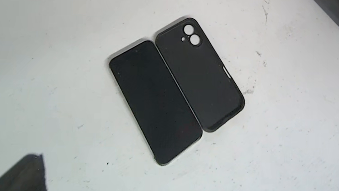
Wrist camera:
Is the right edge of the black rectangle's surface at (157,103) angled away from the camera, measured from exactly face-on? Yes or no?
yes
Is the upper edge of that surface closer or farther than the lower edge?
farther
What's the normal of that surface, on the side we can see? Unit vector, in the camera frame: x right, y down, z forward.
x=0.17, y=-0.23, z=-0.96
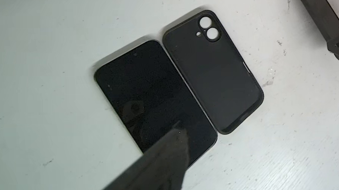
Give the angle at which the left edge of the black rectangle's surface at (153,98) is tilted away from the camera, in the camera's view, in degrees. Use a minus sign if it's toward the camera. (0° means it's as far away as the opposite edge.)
-3
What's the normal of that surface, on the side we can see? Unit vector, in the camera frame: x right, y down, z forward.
x=0.10, y=-0.04, z=-0.99
